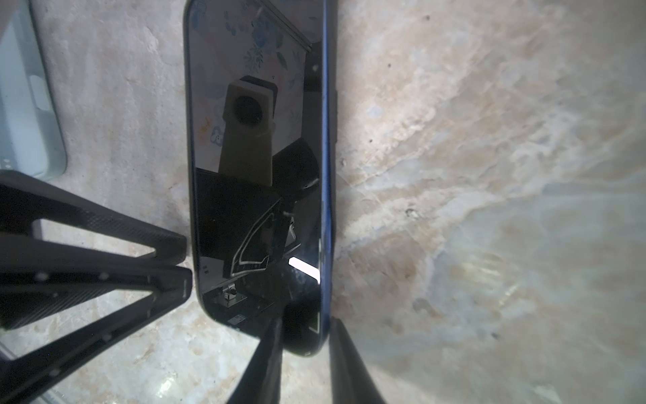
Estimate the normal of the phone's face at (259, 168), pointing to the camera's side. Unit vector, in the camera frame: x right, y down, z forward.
(-0.25, 0.09, -0.96)
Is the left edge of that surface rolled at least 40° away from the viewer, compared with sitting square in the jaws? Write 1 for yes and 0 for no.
0
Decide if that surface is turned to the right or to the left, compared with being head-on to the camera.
To the left
